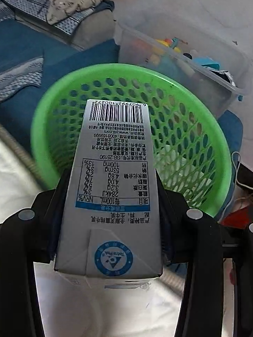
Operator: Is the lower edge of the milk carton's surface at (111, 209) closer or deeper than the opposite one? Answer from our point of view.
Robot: Closer.
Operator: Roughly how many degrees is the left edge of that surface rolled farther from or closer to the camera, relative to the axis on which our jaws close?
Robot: Farther by 1°.
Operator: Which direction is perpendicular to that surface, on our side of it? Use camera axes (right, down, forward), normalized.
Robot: x=0.05, y=-0.61, z=-0.79
